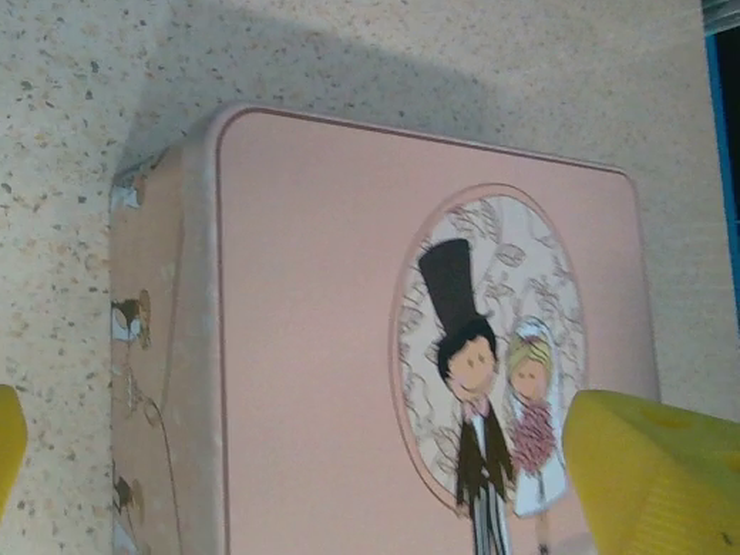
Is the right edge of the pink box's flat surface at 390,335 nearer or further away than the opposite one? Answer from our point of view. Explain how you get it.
Normal (right, down, forward): [0.68, -0.03, -0.73]
Result: further away
